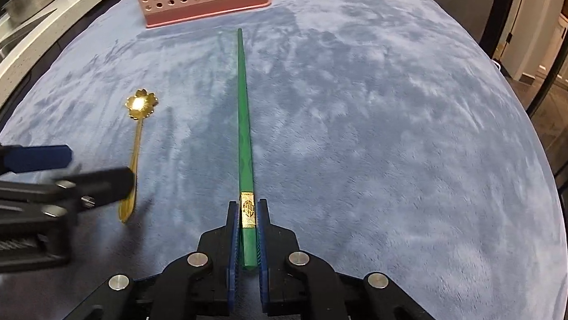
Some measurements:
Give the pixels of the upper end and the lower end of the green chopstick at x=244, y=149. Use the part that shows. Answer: x=240, y=29 and x=250, y=270
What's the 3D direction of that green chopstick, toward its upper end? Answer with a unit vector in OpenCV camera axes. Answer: x=-0.13, y=-0.78, z=0.62
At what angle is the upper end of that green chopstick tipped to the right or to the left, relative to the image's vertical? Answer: To the left by 2°
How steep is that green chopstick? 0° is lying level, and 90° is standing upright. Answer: 6°
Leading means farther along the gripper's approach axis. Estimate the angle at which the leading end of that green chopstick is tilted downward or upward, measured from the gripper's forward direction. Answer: Upward by 33°
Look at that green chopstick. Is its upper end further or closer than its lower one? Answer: Further
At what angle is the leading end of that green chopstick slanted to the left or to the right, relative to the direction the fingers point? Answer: To the left by 3°
